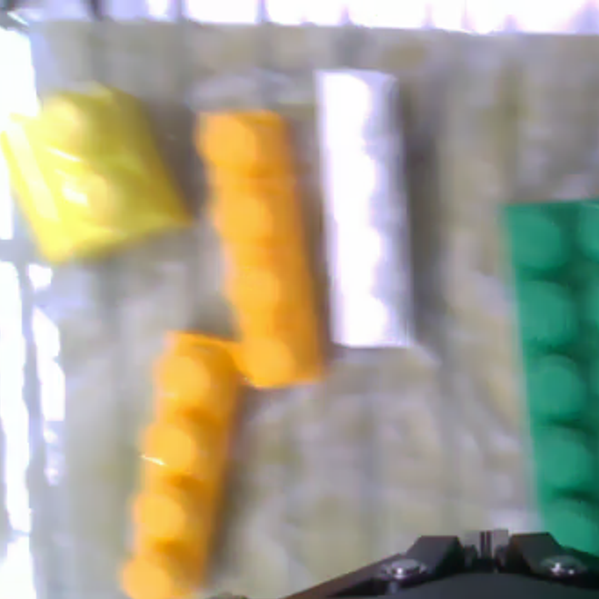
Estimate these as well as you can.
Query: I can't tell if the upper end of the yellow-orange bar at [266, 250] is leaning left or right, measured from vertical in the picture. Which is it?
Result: left
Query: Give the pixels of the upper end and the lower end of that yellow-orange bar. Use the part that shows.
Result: [239, 110] and [291, 384]
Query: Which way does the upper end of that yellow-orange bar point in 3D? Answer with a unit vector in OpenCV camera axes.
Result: (-0.17, -0.98, -0.05)
